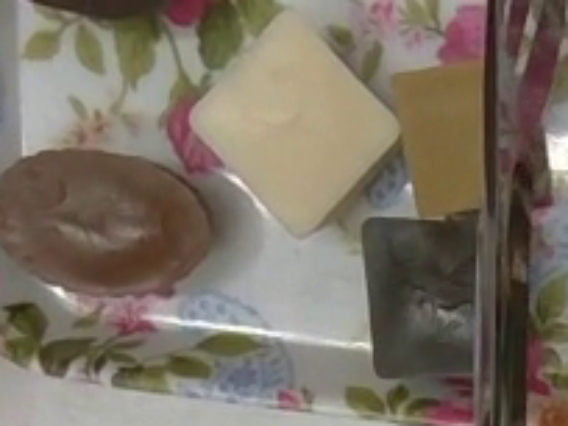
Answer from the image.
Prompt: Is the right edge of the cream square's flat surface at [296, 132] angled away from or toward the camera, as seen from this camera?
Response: Toward.

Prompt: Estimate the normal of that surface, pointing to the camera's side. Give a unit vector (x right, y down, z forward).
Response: [-0.34, 0.03, -0.94]

